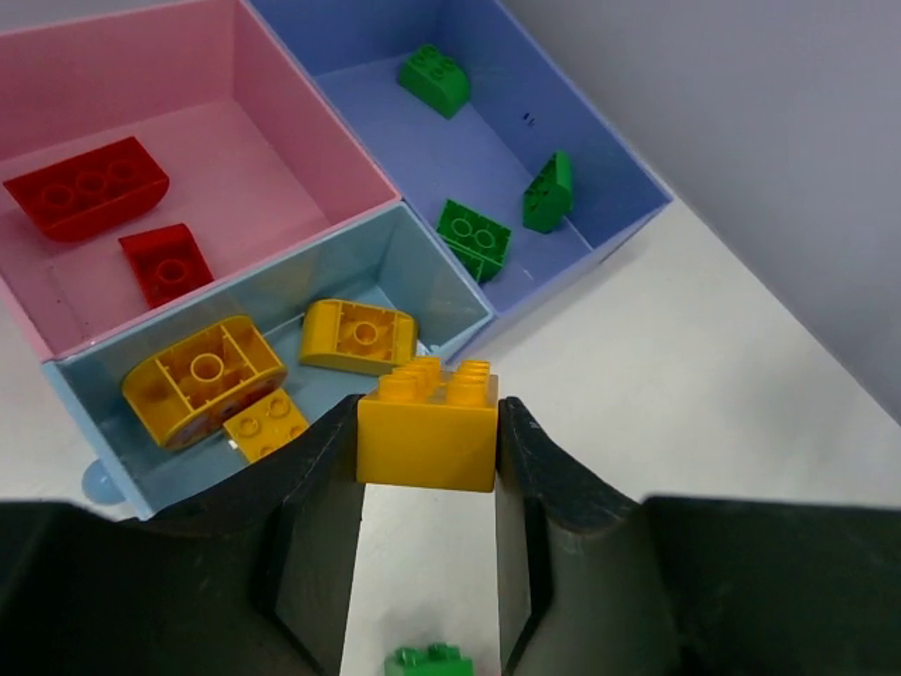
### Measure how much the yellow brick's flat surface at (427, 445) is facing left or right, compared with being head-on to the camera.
left by 6 degrees

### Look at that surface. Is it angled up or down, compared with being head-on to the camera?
down

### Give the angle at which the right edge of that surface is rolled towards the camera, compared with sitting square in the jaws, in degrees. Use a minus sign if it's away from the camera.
4

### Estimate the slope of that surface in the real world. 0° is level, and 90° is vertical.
42 degrees

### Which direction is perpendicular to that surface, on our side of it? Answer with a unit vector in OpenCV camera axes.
(-0.07, 0.16, -0.99)

